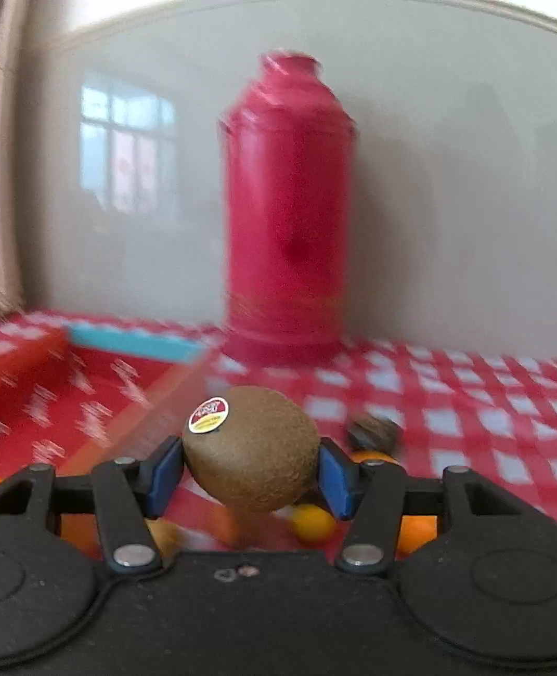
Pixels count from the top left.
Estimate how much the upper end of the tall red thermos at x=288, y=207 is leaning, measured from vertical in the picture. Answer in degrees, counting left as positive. 0
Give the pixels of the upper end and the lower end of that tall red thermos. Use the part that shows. x=287, y=52 and x=285, y=366
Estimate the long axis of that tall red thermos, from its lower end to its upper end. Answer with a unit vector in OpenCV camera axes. [0.02, -0.94, -0.35]
